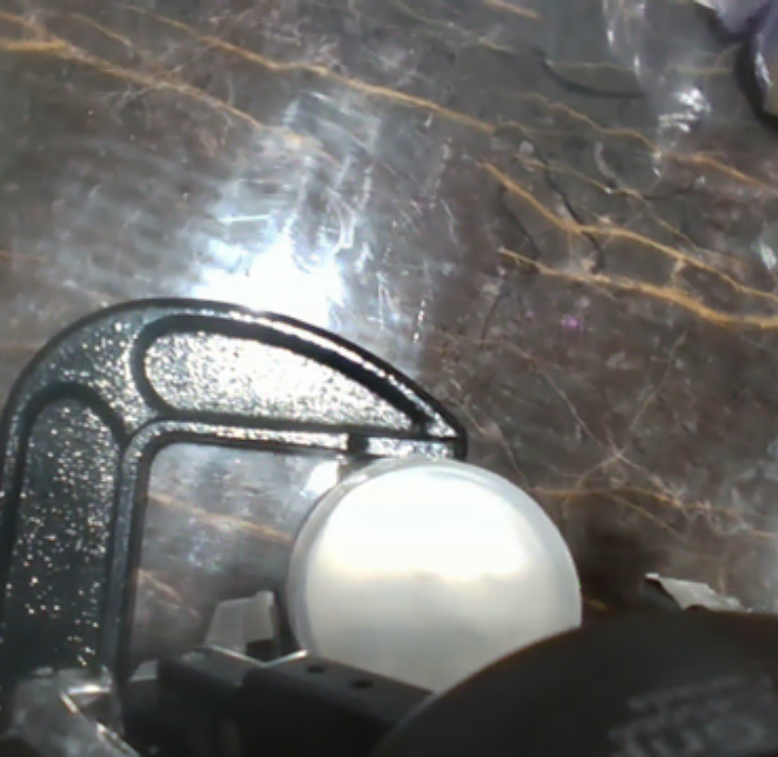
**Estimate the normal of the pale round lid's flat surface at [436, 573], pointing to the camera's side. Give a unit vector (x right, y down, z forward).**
x=0.12, y=-0.13, z=-0.98

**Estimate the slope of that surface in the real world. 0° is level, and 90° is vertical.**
3°.

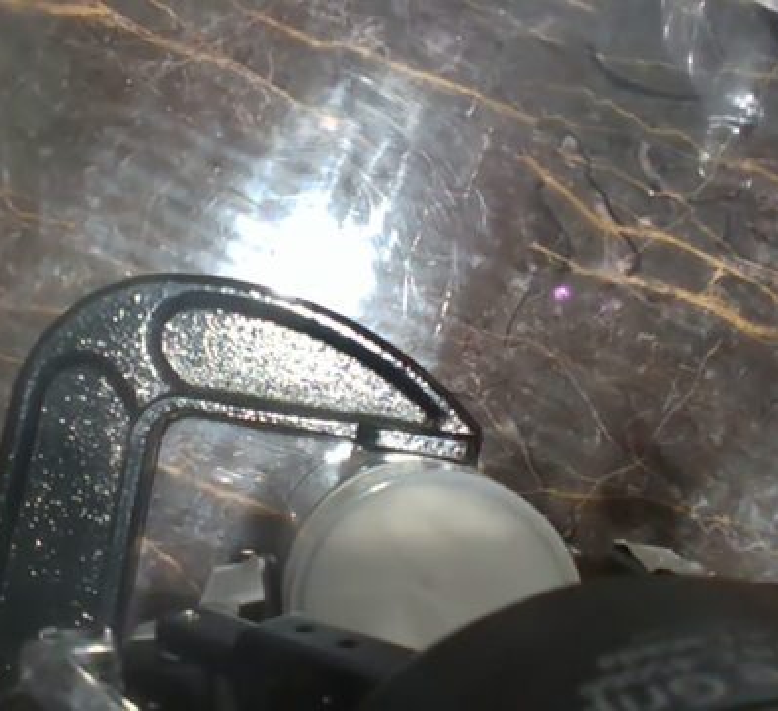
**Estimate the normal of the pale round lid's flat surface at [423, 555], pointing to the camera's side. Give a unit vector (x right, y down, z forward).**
x=0.17, y=0.13, z=-0.98

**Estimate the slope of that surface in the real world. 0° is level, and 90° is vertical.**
11°.

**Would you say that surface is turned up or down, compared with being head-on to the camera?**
Down.

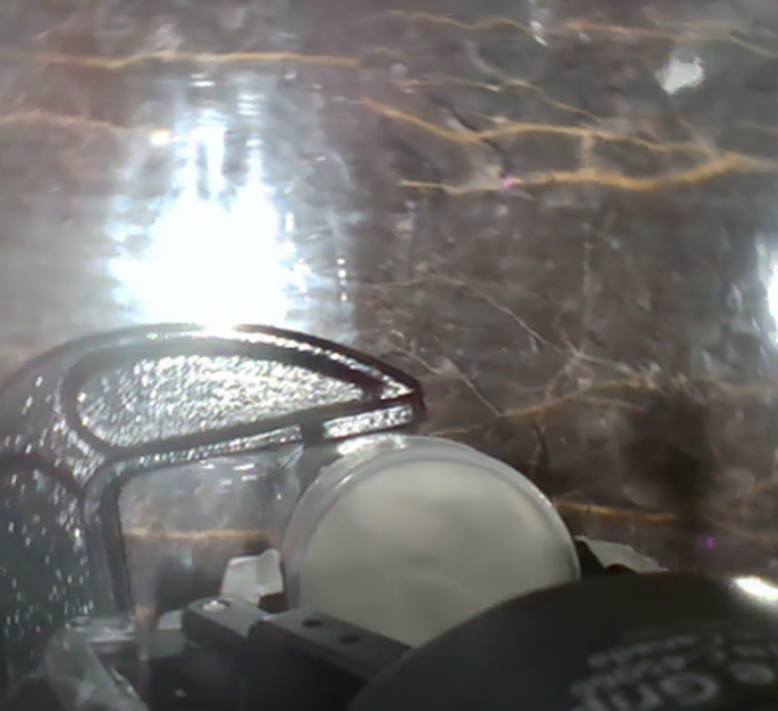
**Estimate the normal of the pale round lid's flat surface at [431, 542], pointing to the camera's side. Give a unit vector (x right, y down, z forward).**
x=0.09, y=-0.01, z=-1.00

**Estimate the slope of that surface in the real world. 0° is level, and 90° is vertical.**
4°.

